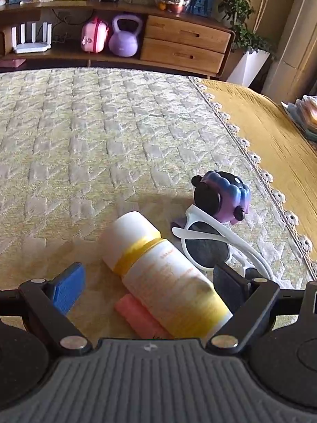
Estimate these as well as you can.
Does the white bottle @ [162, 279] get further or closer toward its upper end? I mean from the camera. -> further
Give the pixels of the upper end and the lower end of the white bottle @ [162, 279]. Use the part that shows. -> [114, 222] and [213, 334]
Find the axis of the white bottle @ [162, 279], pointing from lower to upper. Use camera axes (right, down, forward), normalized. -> [-0.65, -0.68, 0.36]
